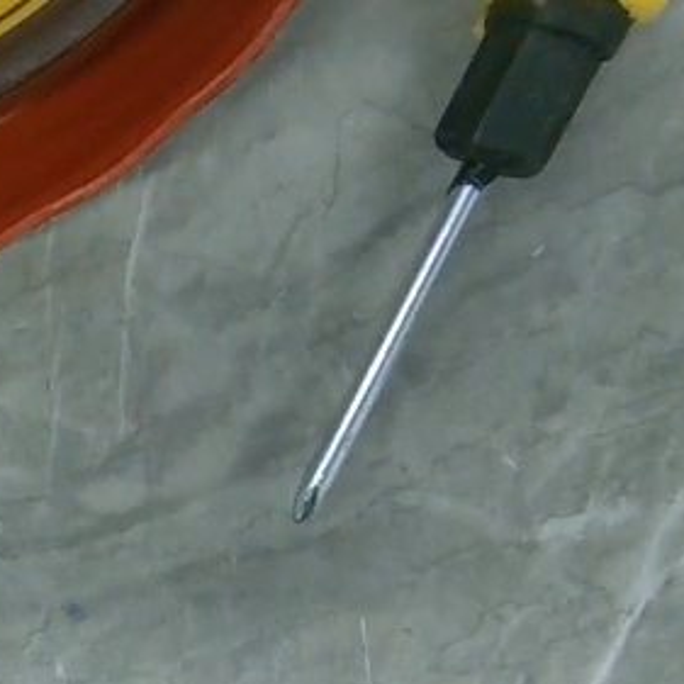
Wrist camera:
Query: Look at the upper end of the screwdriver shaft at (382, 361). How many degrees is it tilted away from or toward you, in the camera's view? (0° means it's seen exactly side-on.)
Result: toward me by 3°
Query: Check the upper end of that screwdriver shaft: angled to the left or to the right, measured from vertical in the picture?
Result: to the right
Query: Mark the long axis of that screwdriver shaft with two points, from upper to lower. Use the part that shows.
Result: (476, 181) and (298, 522)
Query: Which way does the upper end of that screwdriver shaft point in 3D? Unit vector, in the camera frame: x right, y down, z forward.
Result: x=0.39, y=-0.92, z=-0.04
